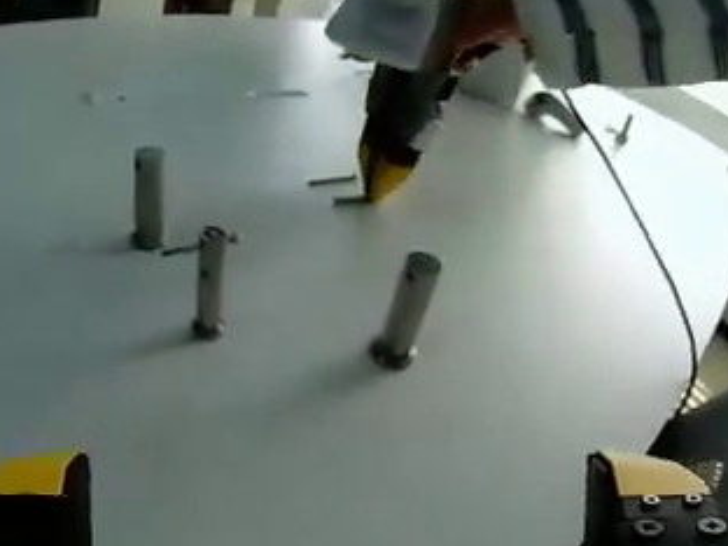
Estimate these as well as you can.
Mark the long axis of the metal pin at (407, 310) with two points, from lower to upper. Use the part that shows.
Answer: (387, 367) and (427, 253)
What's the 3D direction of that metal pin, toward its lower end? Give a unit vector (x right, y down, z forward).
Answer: (-0.21, 0.81, 0.55)
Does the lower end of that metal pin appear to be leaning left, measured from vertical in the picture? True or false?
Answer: True.
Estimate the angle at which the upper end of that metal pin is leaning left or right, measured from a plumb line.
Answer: Left by 2°.
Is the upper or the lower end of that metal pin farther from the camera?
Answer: The lower end.
